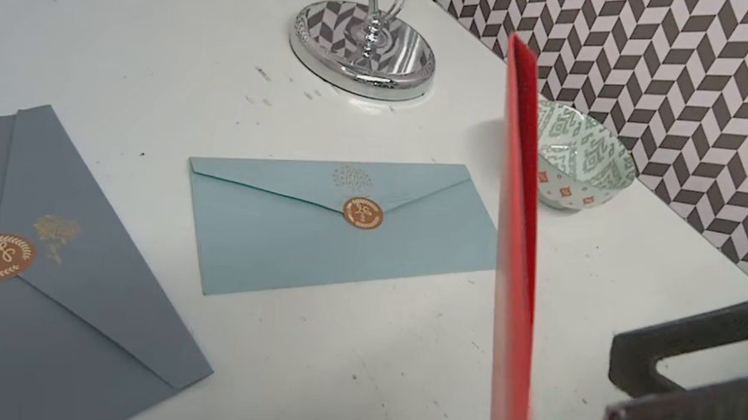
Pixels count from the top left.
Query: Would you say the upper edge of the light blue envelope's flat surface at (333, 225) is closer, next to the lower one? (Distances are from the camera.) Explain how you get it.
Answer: Normal (right, down, forward): x=0.26, y=-0.68, z=-0.68
Result: nope
